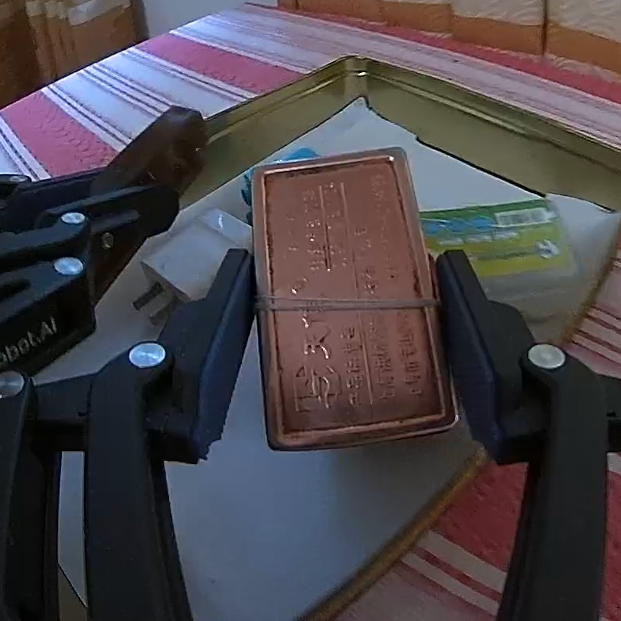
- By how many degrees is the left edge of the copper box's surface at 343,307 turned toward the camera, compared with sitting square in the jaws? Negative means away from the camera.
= -4
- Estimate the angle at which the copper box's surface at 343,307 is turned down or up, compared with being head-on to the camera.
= 17° up
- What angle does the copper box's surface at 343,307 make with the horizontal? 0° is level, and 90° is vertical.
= 21°
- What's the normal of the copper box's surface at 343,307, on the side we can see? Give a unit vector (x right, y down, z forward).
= x=-0.12, y=-0.29, z=-0.95
